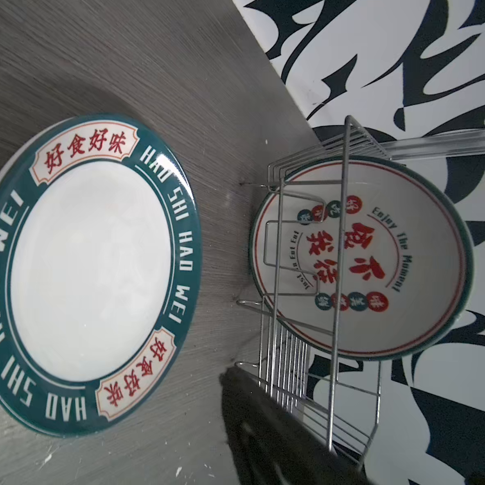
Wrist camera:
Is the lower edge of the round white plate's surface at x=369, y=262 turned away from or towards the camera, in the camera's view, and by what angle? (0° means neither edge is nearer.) 3 degrees away
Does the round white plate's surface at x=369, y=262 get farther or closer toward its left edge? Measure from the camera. Farther
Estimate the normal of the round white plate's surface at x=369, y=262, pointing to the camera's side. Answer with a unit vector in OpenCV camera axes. [-0.66, 0.02, -0.75]
